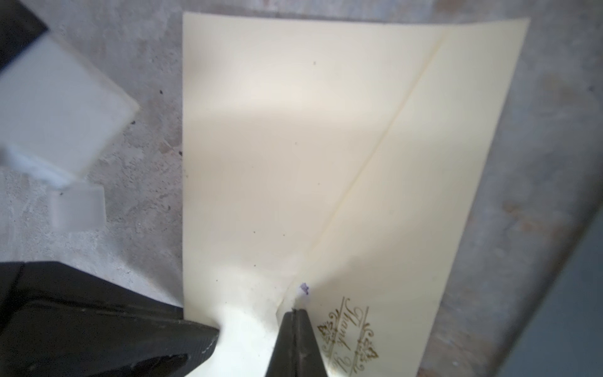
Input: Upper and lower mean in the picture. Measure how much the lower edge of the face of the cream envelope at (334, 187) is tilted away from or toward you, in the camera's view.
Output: 5 degrees away from me.
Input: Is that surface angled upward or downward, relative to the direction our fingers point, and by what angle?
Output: 17 degrees upward.
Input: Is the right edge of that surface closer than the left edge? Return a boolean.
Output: True
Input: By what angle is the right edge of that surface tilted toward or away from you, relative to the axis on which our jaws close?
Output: 22 degrees toward me.
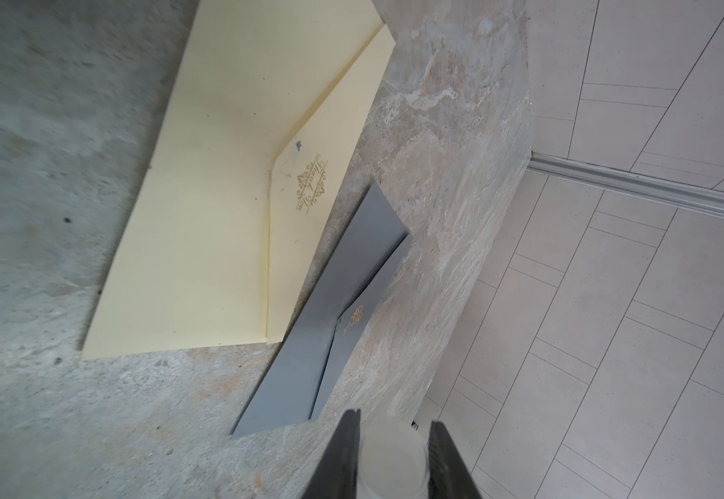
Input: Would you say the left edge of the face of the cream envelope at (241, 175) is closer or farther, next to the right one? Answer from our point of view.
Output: Closer.
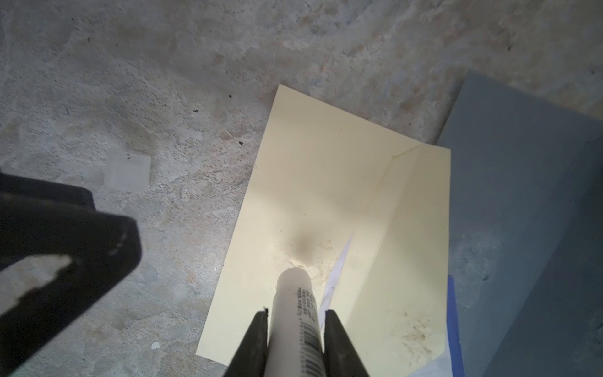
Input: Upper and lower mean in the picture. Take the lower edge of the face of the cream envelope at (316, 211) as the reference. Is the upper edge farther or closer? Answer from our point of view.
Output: Closer.
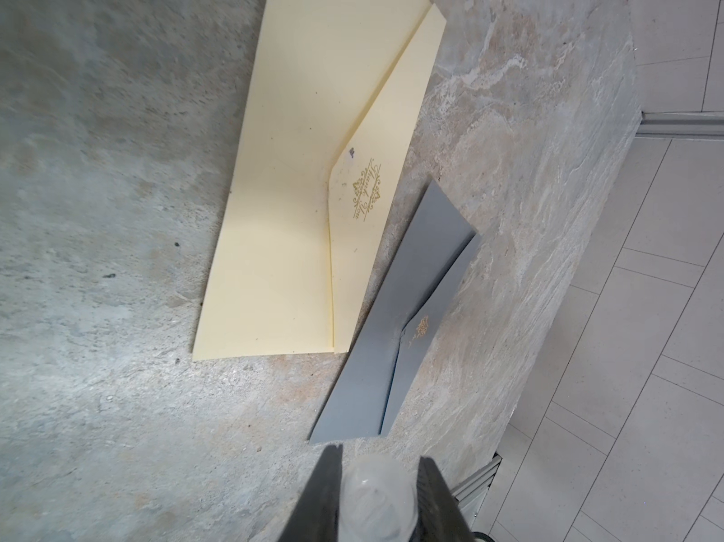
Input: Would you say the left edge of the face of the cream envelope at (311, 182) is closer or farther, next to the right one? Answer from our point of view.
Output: Closer.
